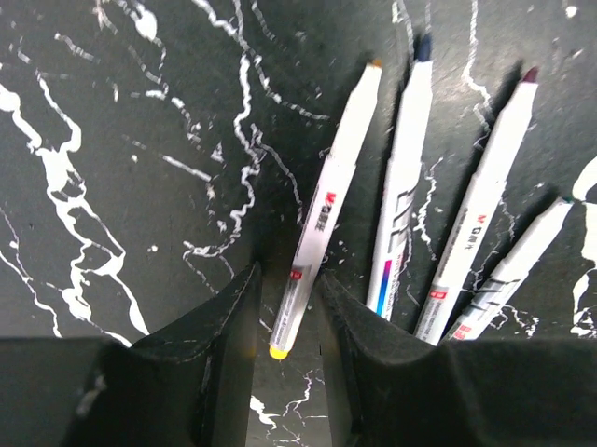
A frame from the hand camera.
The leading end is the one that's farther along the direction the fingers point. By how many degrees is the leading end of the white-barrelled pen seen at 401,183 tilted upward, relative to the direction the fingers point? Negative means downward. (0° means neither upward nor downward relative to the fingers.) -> 70
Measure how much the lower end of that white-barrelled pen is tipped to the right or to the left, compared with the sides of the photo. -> To the left by 10°
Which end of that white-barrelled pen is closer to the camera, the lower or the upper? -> The upper end
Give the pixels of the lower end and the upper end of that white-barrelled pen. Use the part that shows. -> 377,317 and 426,33
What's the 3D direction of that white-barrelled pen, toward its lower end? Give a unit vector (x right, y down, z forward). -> (-0.02, 0.87, 0.49)
